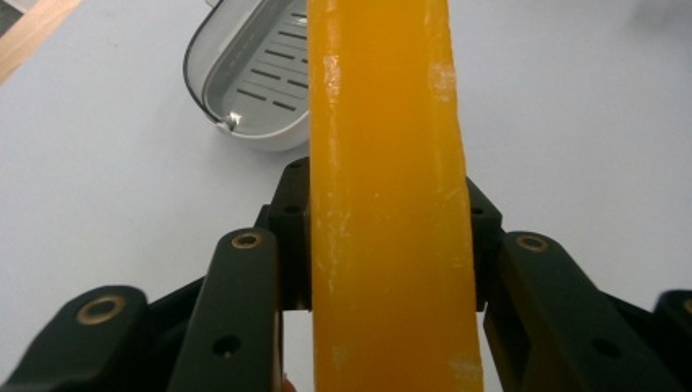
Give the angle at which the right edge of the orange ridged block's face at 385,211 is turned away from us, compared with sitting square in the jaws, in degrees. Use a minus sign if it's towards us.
1

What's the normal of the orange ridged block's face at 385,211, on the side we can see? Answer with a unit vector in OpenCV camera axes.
x=0.02, y=-0.17, z=-0.99

